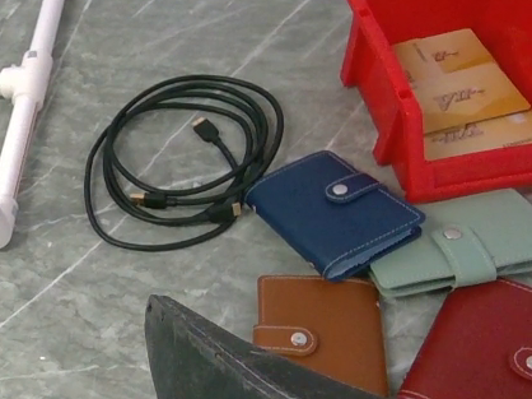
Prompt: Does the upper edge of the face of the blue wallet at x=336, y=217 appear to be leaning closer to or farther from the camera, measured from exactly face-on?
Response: Farther from the camera

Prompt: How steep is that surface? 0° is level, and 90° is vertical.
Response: 16 deg

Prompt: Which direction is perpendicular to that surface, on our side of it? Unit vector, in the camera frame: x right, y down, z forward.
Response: (-0.20, -0.66, -0.73)

